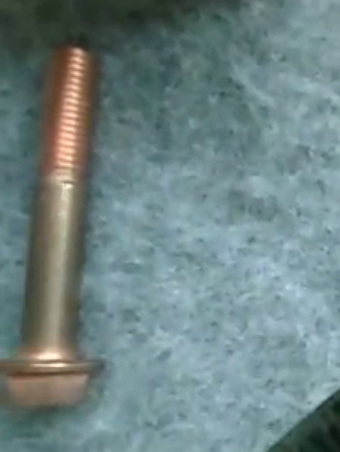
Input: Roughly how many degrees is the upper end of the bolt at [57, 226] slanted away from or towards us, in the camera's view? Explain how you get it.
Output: Ends: upper [74, 46]; lower [42, 407]
Axis, lower to upper (right, down, forward): (0.07, -0.99, 0.14)
Result: away by 8 degrees
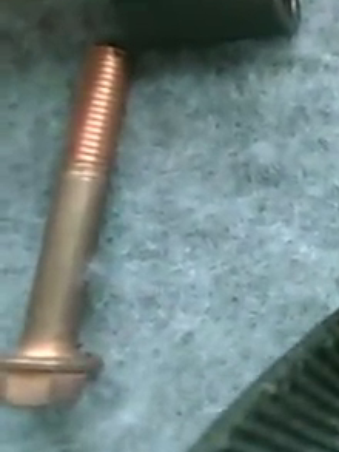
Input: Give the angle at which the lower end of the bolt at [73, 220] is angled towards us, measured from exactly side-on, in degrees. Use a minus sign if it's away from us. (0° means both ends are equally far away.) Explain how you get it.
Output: Ends: lower [34, 406]; upper [112, 47]
Axis, upper to lower (right, down, forward): (-0.15, 0.98, -0.14)
Result: 8
